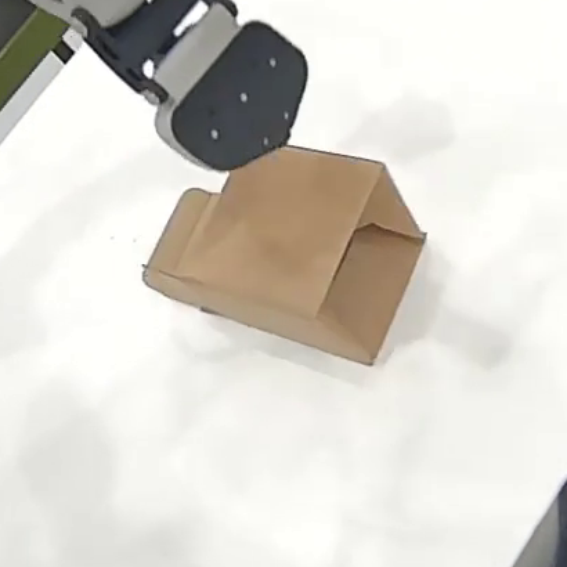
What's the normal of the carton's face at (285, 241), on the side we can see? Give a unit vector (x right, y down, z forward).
(-0.46, -0.33, -0.82)
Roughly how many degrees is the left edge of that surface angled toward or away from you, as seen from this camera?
30 degrees away
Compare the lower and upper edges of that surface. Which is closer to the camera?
lower
